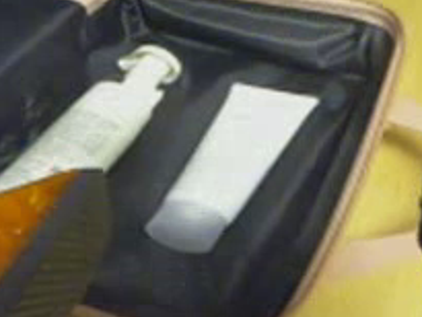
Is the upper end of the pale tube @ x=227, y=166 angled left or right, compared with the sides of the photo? Right
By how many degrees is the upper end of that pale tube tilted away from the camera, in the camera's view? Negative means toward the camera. 33
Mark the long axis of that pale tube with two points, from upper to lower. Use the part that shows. x=285, y=81 and x=167, y=248
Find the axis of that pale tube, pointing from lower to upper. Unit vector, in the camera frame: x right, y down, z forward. [0.46, -0.72, 0.52]
